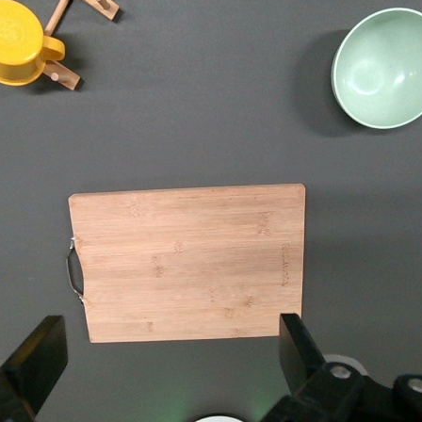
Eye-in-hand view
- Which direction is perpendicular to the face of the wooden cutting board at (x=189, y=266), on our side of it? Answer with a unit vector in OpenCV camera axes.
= (0.04, 0.30, -0.95)
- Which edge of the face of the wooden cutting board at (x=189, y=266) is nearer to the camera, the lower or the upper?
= Upper.
